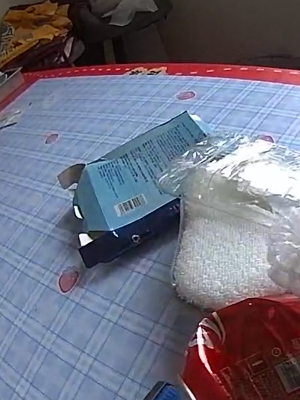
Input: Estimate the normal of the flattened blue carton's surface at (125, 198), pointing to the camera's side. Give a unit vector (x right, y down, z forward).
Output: [-0.23, -0.66, -0.72]
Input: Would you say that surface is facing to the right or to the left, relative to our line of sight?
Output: left
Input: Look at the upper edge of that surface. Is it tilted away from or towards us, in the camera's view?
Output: away
